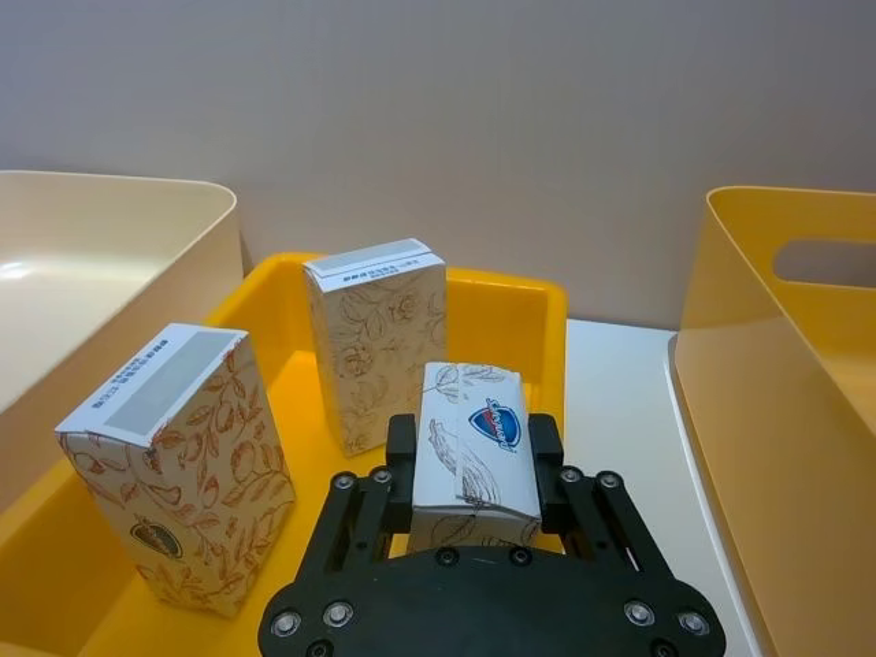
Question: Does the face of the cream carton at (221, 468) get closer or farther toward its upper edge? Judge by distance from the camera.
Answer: closer

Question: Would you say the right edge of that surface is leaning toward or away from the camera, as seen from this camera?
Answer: away

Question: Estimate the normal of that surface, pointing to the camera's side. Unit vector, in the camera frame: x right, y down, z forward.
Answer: x=0.97, y=0.08, z=-0.21

